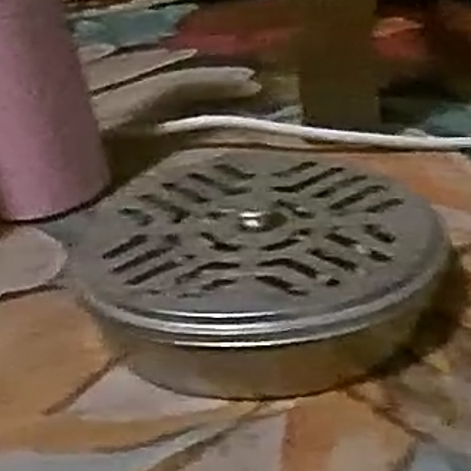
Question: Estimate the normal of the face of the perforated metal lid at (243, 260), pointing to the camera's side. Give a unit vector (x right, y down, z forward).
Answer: x=-0.12, y=-0.85, z=-0.52

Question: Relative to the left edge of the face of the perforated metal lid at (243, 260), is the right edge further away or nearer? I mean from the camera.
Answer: nearer

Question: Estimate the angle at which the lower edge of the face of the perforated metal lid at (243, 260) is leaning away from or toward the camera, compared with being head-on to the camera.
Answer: toward by 57°

